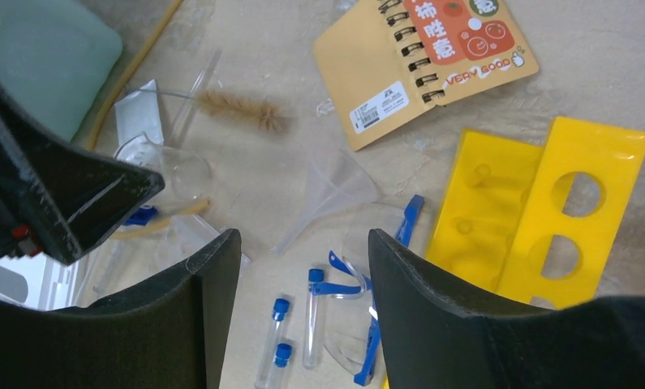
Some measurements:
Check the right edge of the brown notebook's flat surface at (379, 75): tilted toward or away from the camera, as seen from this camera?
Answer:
toward
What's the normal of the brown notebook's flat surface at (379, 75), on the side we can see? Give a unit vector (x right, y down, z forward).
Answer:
(-0.61, 0.13, -0.78)
